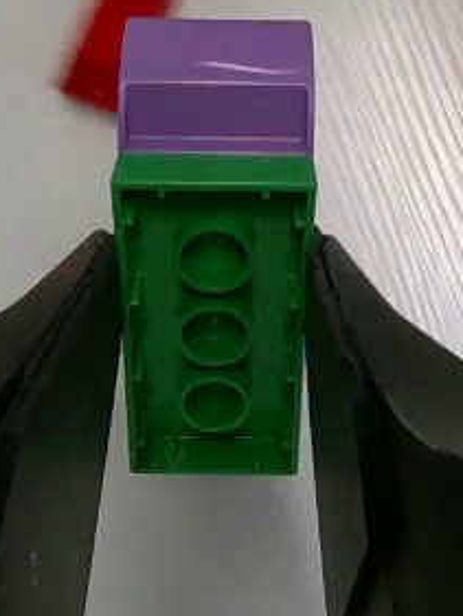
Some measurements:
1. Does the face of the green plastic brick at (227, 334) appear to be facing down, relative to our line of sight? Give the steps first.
Normal (right, down, forward): (-0.01, 0.54, -0.84)
Result: Yes
